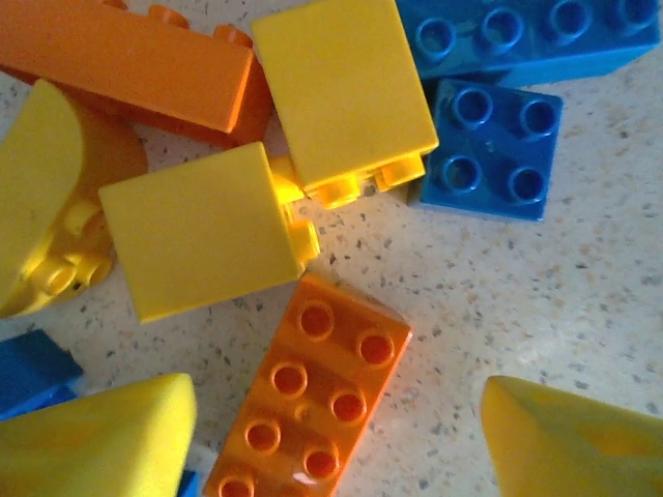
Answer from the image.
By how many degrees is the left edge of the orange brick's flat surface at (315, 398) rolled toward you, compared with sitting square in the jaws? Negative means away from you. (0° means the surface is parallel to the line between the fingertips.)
-2

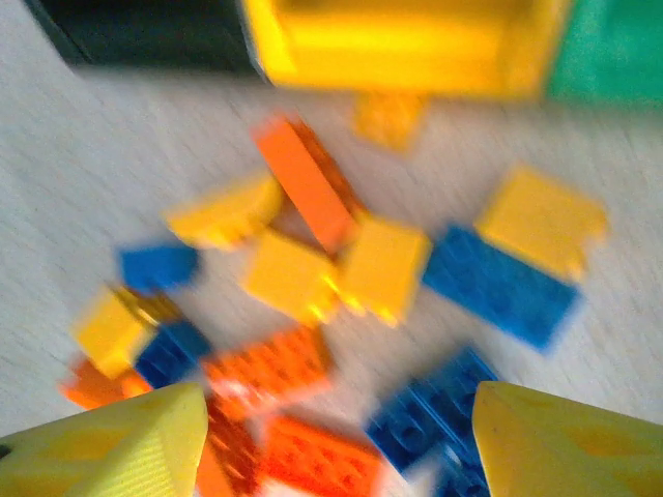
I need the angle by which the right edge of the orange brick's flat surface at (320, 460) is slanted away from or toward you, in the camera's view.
20° toward

